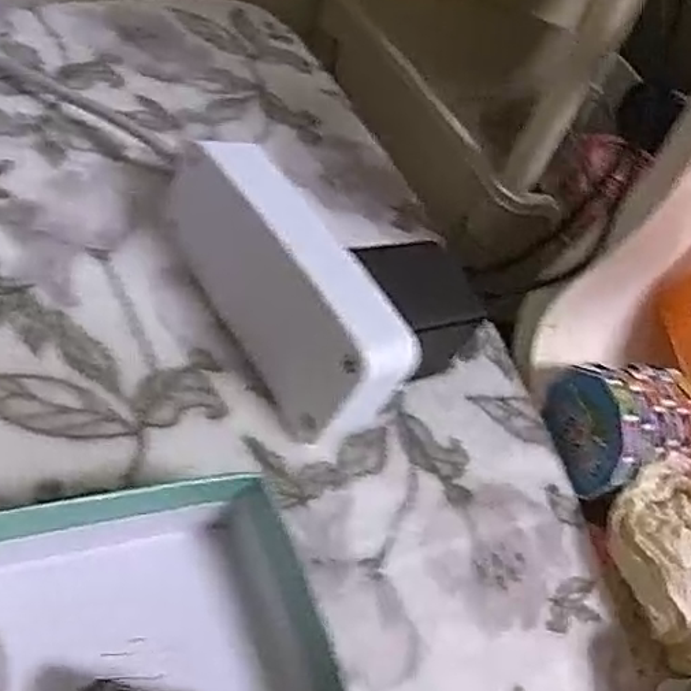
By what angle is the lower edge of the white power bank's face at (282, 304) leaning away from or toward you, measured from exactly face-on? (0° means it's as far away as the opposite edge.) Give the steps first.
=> Normal (right, down, forward): x=-0.67, y=0.14, z=-0.73
Result: 10 degrees away from me
